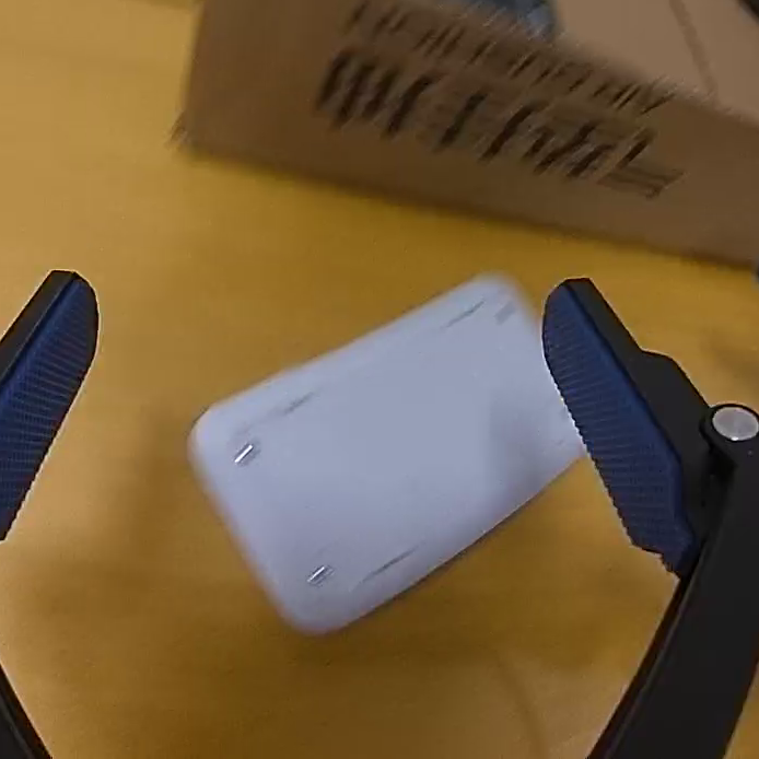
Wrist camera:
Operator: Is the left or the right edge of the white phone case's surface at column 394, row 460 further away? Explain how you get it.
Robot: Normal (right, down, forward): x=0.36, y=-0.26, z=-0.90
Result: right
